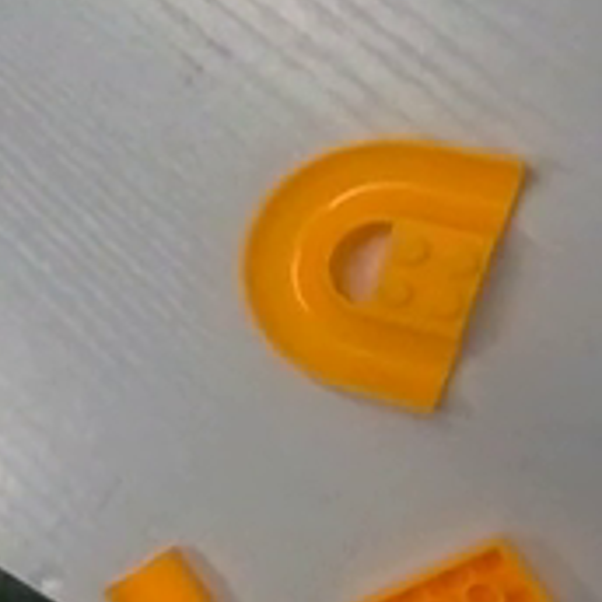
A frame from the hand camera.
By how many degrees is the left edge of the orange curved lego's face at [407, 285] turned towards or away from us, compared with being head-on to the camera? 4° away
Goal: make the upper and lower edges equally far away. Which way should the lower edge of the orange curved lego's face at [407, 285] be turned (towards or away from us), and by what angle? 0°
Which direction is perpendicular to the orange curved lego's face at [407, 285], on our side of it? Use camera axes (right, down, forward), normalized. (-0.12, 0.01, -0.99)
